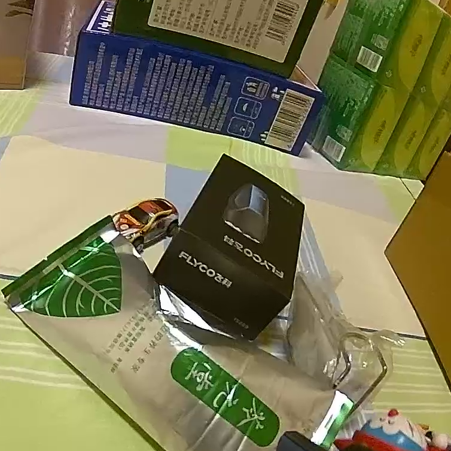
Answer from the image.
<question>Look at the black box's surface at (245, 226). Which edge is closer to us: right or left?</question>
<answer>Left.</answer>
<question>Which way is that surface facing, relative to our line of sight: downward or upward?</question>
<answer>Up.</answer>
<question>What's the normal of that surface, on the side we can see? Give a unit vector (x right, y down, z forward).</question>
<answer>[0.48, -0.70, -0.53]</answer>
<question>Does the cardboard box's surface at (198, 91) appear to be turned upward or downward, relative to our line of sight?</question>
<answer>Down.</answer>
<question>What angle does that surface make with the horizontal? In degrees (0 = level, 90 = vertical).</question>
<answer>89°.</answer>
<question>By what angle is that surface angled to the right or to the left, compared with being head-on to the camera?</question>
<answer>7° right.</answer>
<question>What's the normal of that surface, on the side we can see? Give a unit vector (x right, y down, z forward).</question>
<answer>[0.14, 0.61, -0.78]</answer>
